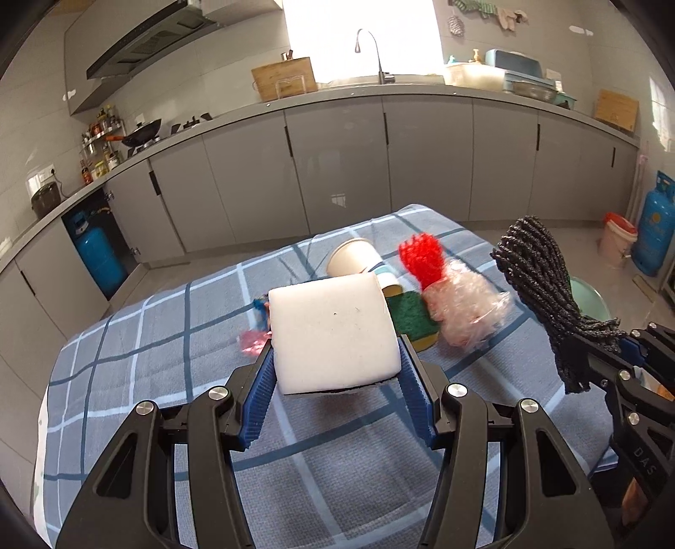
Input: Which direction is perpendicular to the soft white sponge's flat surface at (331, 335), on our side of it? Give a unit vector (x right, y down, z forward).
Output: (0.03, -0.54, -0.84)
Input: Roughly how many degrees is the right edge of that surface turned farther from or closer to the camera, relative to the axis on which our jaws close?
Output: 0°
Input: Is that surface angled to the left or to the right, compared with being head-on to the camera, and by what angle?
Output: 1° to the right
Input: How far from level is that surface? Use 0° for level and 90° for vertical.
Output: 21°
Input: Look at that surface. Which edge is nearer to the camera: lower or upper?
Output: the lower edge
